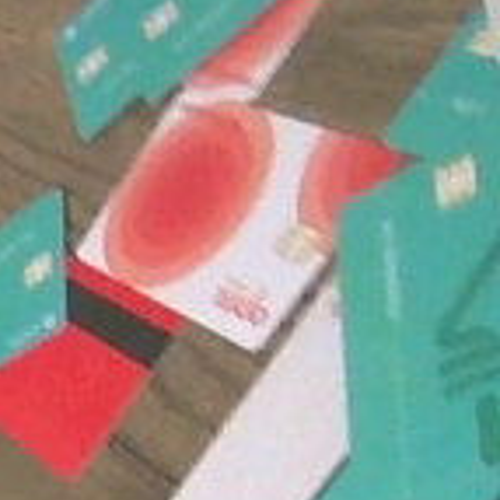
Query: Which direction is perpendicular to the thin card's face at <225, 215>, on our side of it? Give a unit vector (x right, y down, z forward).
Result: [-0.64, -0.39, -0.66]
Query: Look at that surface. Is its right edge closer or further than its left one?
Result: Closer.
